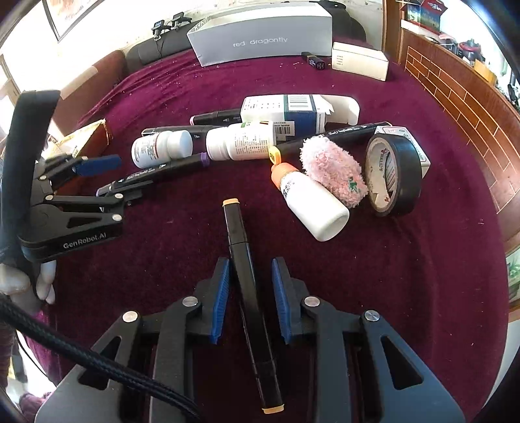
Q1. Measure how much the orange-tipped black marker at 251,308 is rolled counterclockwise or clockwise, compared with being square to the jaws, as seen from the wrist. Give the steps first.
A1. Ends: upper 230,198; lower 276,412
Axis, lower to upper (right, down, forward): [-0.22, -0.85, 0.48]
Fingers: [-0.05, -0.25, 0.97]
Result: 16° CCW

